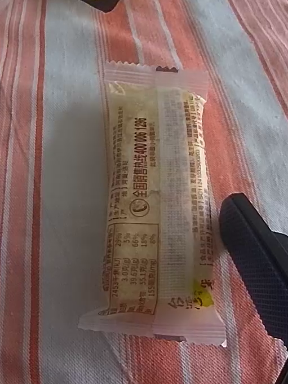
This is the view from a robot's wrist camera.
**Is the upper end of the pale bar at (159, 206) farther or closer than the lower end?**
Farther.

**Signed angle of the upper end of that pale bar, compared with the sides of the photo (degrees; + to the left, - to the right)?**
0

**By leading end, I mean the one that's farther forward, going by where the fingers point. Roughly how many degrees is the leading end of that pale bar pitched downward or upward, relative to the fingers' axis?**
Up by 39 degrees.

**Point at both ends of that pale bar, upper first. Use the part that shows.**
(154, 59) and (156, 351)

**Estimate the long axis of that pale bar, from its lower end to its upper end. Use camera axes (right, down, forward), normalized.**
x=0.00, y=-0.93, z=0.37

